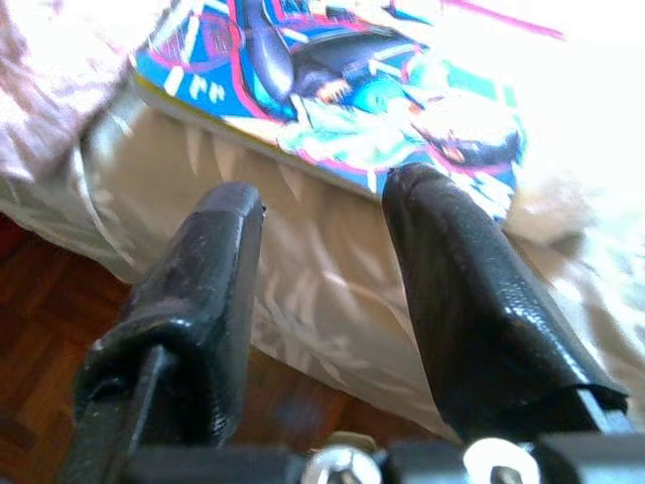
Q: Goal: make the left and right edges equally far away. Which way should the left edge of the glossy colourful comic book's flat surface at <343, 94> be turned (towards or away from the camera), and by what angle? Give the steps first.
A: Normal (right, down, forward): [0.00, -0.34, -0.94]
Result: Turn it away from the camera by 3°.
